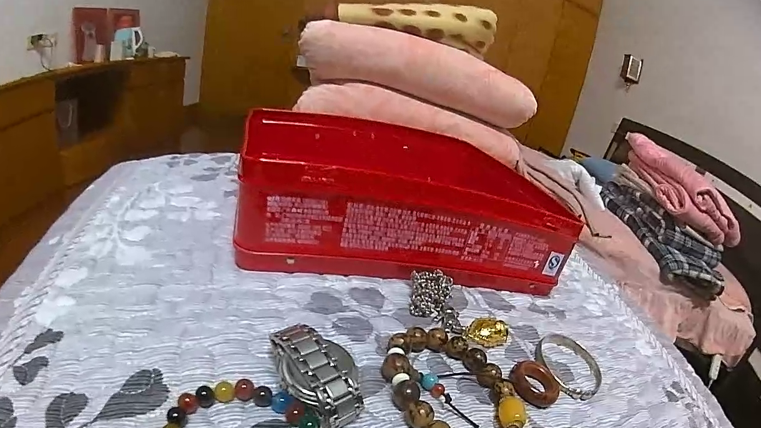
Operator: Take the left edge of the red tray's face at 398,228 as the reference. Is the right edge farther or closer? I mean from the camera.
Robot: Farther
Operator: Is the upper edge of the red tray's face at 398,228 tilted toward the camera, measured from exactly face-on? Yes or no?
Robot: Yes
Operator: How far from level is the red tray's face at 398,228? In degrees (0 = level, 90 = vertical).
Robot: 90 degrees
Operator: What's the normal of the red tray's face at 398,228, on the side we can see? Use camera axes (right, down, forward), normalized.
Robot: [0.26, 0.39, -0.88]
